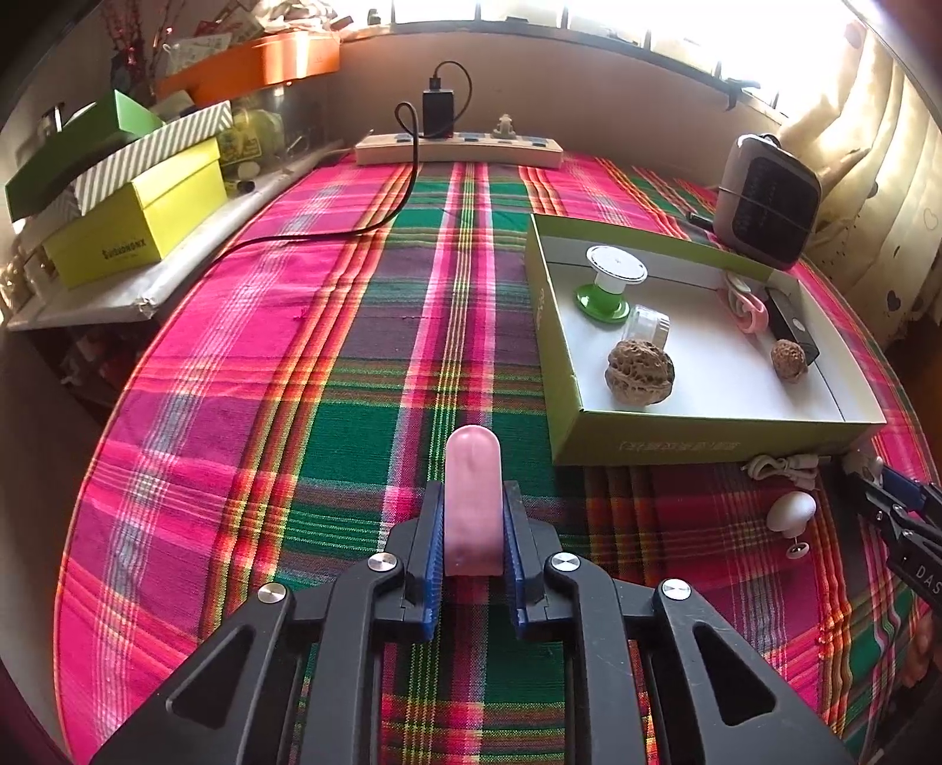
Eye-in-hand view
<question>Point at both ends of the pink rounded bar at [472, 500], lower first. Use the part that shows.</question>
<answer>[472, 576] and [472, 425]</answer>
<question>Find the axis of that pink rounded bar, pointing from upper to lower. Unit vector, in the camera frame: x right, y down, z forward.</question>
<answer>[0.00, 0.86, -0.52]</answer>
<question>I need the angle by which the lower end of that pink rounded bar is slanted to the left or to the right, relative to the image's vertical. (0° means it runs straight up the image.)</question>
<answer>0 deg</answer>
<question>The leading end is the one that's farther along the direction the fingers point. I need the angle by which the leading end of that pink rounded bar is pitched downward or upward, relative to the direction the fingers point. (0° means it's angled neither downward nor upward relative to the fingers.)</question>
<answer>Upward by 46 deg</answer>
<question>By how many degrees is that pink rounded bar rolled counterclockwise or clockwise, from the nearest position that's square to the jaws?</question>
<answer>0 deg</answer>
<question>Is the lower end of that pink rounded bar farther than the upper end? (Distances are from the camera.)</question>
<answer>No</answer>
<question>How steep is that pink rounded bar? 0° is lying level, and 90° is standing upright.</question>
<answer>8 deg</answer>
